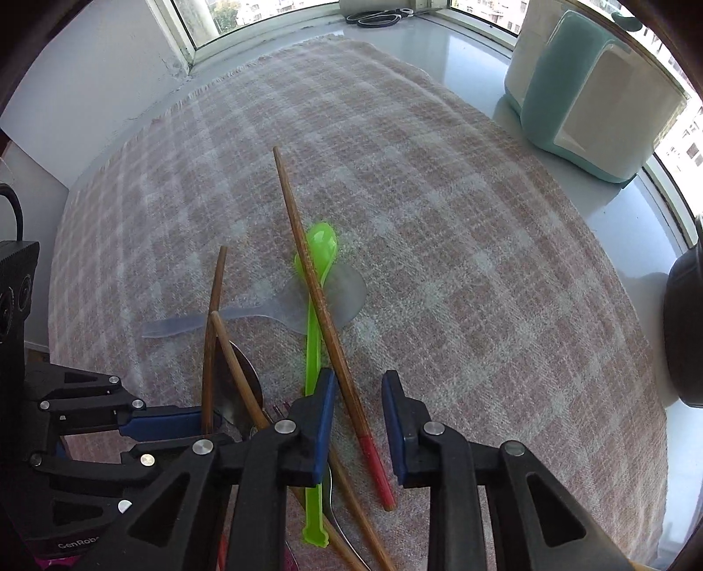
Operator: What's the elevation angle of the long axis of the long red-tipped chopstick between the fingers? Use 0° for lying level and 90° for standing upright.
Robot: 0 degrees
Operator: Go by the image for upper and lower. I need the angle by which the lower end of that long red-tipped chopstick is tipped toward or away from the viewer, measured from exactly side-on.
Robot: 21 degrees toward the viewer
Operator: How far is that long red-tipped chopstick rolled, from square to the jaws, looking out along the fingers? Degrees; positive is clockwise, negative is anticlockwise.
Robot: -22
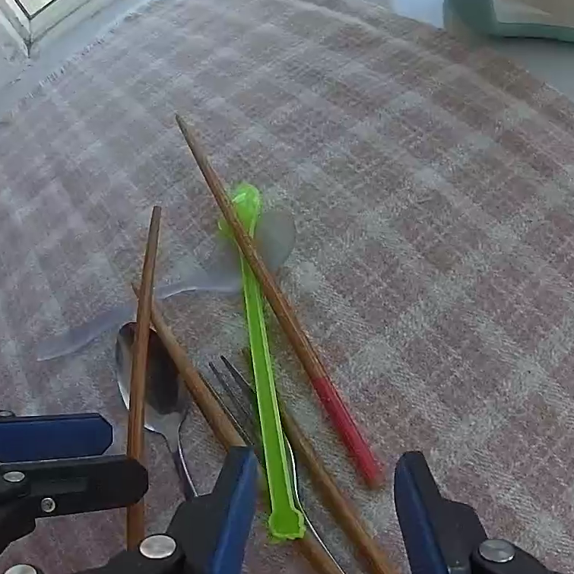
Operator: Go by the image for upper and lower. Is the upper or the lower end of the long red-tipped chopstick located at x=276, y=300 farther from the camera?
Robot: The upper end
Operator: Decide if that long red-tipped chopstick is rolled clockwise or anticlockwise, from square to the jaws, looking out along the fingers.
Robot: Anticlockwise
